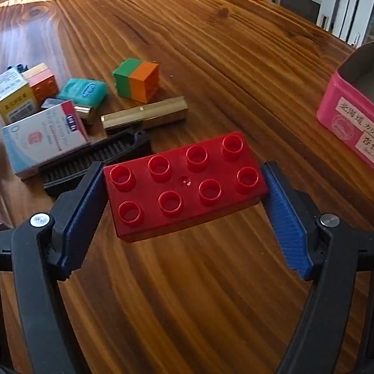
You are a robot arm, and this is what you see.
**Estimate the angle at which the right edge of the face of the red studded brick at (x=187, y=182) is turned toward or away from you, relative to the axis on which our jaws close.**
toward me by 1 deg

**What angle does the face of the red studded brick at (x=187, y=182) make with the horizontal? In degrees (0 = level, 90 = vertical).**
11 deg

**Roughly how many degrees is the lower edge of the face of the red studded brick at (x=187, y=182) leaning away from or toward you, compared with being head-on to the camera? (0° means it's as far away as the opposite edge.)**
toward me by 20 deg

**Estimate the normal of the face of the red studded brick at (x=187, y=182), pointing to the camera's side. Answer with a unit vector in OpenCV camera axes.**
(0.01, -0.32, -0.95)

